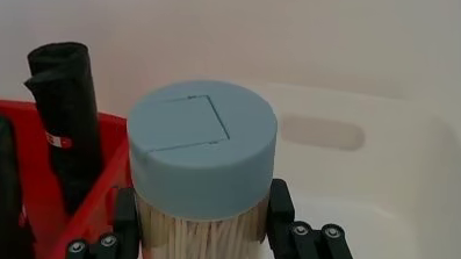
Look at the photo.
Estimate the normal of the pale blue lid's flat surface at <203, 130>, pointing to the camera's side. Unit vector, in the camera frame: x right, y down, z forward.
[0.04, -0.80, -0.60]
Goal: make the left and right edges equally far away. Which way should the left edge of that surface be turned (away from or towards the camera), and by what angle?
turn it away from the camera by 1 deg
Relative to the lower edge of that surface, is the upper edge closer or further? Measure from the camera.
further
